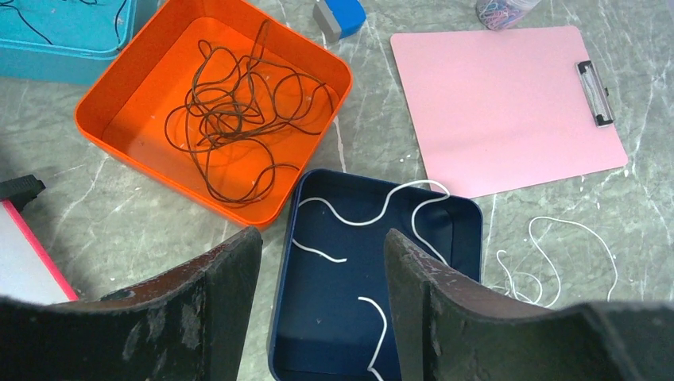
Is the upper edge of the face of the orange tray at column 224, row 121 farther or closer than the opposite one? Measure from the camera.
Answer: farther
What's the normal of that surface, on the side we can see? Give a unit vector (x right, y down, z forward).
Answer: [0.24, -0.20, -0.95]
